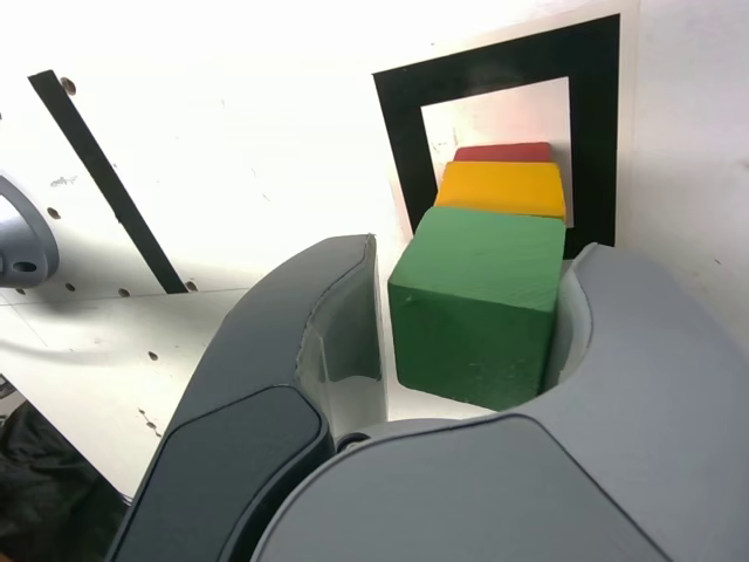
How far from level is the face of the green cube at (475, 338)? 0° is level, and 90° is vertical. 10°
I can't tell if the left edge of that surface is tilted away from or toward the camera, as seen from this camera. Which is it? Away from the camera
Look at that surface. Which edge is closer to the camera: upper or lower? The upper edge
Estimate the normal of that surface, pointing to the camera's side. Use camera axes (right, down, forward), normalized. (-0.38, 0.49, -0.78)
